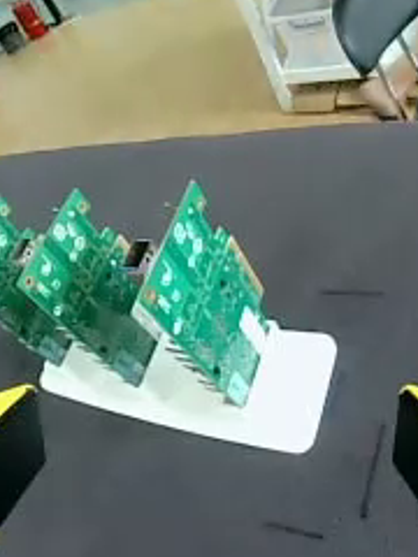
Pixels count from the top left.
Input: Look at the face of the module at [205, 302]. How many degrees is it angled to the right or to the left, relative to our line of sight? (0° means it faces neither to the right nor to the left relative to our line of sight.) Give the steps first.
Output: Normal (right, down, forward): (0.86, 0.05, -0.51)
Result: 59 degrees to the right
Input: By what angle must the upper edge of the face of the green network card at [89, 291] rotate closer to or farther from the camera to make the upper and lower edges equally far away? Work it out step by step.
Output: Normal (right, down, forward): (0.84, 0.03, -0.53)
Result: turn it 4 degrees farther from the camera
